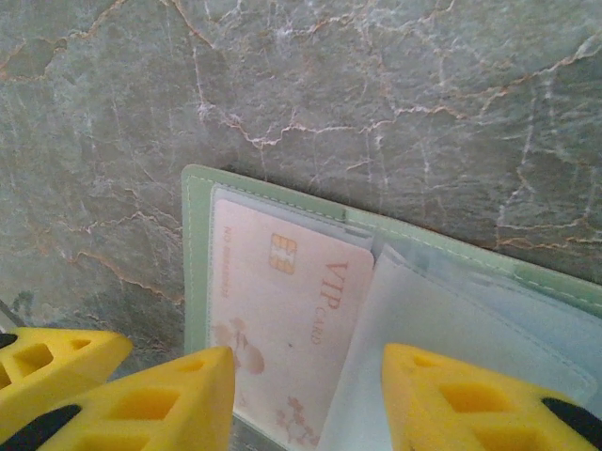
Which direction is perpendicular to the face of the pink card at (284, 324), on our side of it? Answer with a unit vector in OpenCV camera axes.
[-0.48, 0.31, -0.82]
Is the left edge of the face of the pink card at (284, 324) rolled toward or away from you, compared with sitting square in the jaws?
away from me
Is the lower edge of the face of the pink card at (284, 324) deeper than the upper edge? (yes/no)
yes
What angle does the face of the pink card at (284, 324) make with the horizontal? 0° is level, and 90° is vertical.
4 deg
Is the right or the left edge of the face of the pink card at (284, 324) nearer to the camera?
the right edge
